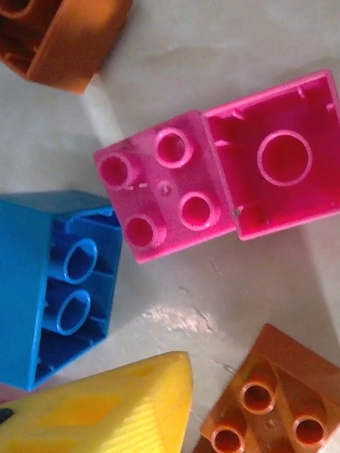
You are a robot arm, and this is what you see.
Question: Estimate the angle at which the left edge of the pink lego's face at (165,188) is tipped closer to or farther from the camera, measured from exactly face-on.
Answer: Farther by 28°

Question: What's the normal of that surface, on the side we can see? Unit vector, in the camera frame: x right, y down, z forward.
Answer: [-0.46, 0.12, -0.88]

